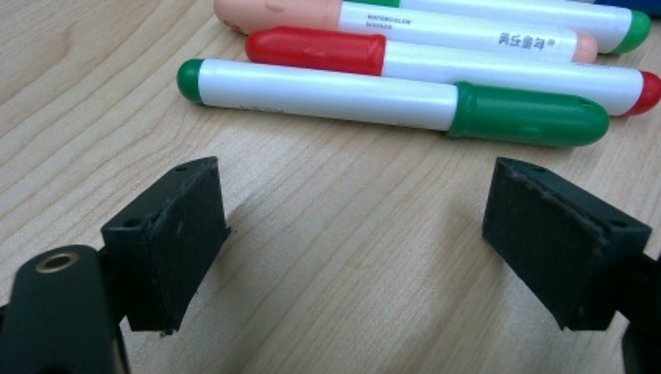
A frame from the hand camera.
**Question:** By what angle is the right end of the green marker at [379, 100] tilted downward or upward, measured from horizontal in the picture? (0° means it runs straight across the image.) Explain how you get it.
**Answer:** Ends: right [607, 128]; left [178, 77]
Result: 7 deg down

